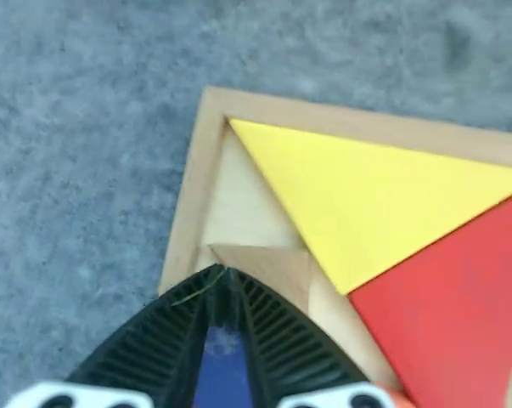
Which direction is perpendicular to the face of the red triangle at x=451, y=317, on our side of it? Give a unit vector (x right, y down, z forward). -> x=-0.16, y=-0.06, z=-0.99
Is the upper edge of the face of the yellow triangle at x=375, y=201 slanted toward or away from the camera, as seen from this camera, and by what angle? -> away by 5 deg
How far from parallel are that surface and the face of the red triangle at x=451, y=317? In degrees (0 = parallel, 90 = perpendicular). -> 2 deg
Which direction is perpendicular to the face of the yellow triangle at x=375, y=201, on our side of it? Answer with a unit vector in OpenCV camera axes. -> x=-0.17, y=-0.08, z=-0.98
